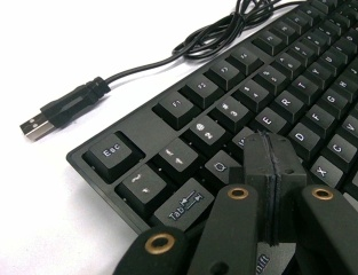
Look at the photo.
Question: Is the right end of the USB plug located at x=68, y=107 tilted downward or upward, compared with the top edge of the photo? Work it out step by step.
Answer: Ends: right x=105, y=82; left x=26, y=135
Result: up

